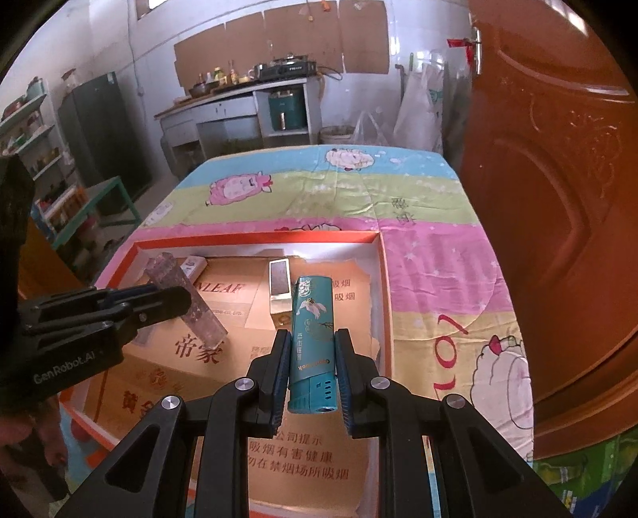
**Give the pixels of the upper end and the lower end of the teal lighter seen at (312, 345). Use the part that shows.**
(313, 275) and (312, 414)

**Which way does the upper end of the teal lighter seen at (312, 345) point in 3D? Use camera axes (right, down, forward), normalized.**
x=0.00, y=-0.74, z=0.67

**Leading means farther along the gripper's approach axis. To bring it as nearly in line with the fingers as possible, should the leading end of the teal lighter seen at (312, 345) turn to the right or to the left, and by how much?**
turn it 1° left

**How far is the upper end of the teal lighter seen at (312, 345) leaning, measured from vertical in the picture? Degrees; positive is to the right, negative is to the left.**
1

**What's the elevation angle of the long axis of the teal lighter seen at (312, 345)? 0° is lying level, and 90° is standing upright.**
3°

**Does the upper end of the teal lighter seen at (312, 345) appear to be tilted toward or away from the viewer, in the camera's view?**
away

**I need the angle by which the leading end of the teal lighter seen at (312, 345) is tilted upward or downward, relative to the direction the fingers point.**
36° up

